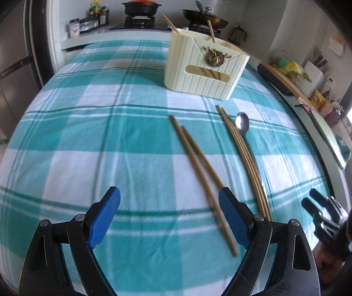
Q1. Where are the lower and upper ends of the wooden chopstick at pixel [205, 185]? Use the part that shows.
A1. [236, 256] and [170, 114]

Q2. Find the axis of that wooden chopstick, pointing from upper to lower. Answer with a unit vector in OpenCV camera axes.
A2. (0.36, 0.80, -0.48)

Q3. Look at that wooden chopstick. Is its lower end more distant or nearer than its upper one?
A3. Nearer

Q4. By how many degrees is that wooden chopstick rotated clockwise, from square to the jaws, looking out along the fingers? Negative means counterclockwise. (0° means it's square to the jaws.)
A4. -27

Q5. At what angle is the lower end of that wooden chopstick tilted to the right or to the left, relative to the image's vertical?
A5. To the right by 25°

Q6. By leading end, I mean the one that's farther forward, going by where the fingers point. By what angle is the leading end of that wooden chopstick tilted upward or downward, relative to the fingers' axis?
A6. Upward by 44°

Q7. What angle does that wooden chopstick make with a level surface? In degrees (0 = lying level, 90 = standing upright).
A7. 0°

